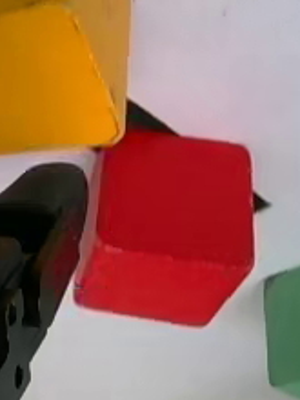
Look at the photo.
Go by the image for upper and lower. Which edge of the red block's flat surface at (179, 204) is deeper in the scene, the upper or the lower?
Upper

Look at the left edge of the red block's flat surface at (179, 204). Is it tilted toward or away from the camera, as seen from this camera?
Toward

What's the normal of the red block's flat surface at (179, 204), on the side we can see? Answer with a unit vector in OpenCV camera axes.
[0.21, -0.51, -0.84]

